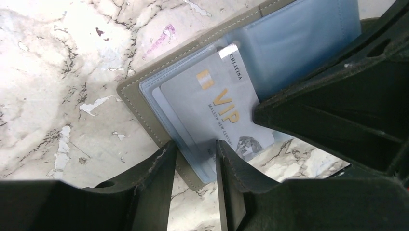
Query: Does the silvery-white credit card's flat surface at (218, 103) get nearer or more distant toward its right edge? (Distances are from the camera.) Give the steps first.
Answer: Normal (right, down, forward): (0.20, 0.35, -0.91)
Result: More distant
